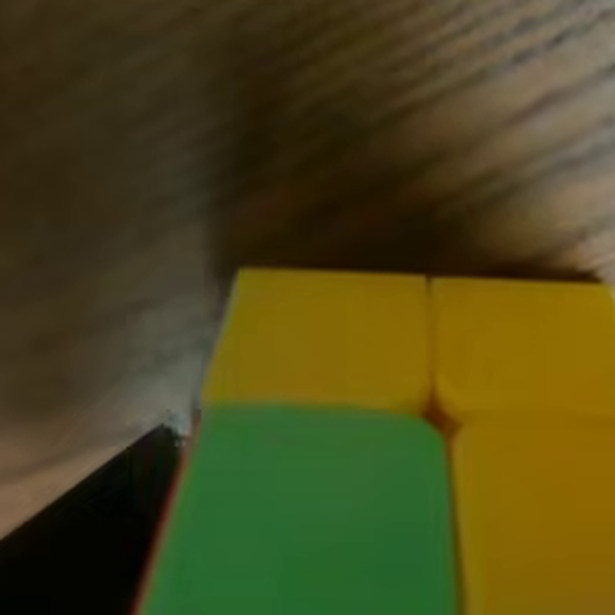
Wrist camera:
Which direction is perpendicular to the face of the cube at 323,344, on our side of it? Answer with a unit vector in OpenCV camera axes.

(0.01, -0.79, -0.61)

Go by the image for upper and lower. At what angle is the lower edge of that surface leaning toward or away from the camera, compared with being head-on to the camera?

toward the camera by 50°

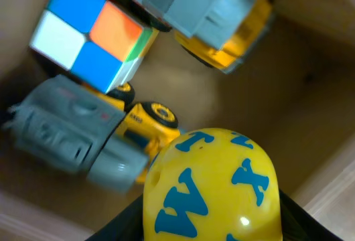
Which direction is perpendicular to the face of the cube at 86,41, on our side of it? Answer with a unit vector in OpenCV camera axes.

(-0.13, 0.37, -0.92)

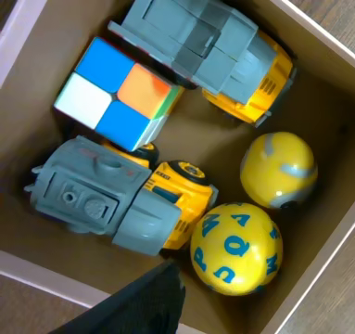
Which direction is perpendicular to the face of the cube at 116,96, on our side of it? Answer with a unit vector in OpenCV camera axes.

(-0.20, 0.23, -0.95)

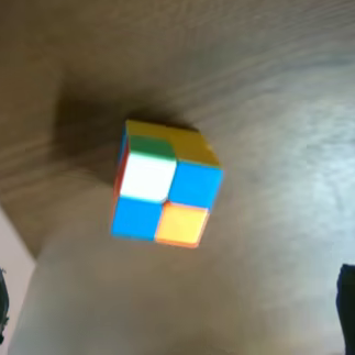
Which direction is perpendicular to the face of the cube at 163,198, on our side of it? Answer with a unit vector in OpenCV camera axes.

(0.16, 0.48, -0.86)

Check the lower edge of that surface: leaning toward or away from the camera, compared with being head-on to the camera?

away from the camera

